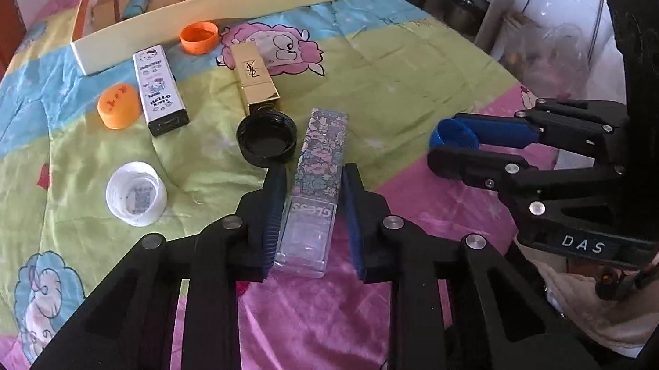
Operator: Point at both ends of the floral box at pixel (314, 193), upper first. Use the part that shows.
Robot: (330, 110) and (297, 274)
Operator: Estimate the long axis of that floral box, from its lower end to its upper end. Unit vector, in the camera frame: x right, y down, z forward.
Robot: (0.15, -0.89, 0.44)
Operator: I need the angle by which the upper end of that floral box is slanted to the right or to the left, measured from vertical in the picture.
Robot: 11° to the right.
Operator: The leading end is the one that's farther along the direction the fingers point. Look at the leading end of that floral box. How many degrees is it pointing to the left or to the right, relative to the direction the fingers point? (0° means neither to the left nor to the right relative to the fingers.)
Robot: 12° to the right.
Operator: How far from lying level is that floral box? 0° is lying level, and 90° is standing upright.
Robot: 2°.
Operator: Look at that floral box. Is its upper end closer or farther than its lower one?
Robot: Farther.
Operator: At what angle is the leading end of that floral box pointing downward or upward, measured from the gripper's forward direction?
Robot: 31° upward.
